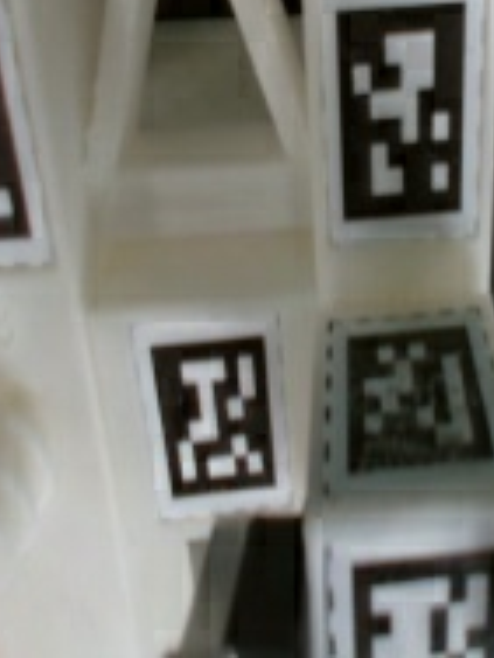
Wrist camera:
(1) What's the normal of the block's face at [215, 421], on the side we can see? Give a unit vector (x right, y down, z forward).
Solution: x=-0.18, y=0.55, z=-0.82
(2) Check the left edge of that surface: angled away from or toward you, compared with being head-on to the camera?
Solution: away from me
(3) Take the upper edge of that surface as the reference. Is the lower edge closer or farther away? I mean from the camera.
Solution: farther away
